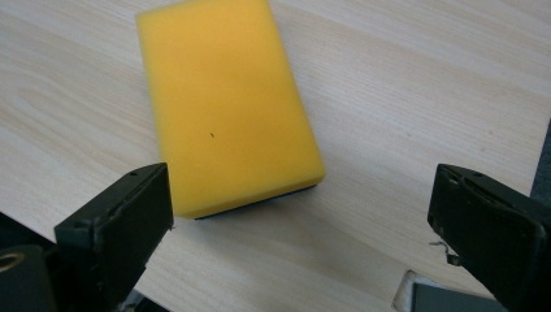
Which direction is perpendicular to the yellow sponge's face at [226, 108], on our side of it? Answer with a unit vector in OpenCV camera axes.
(-0.05, -0.24, -0.97)
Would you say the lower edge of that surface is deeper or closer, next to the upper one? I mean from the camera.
closer
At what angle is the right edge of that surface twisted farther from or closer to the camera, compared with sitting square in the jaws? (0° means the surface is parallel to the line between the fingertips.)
3 degrees closer
